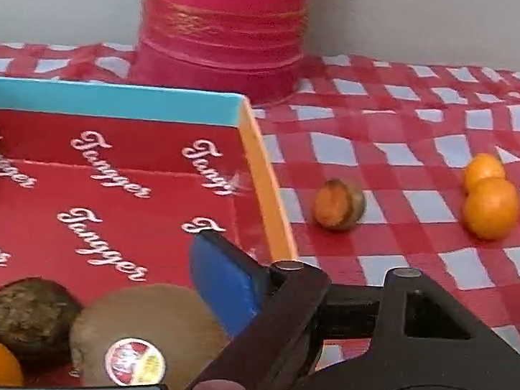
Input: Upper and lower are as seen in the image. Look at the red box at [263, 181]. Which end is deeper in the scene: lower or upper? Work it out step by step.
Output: Ends: lower [285, 262]; upper [239, 100]
Axis, upper to lower (right, down, forward): (0.16, 0.58, -0.79)
Result: upper
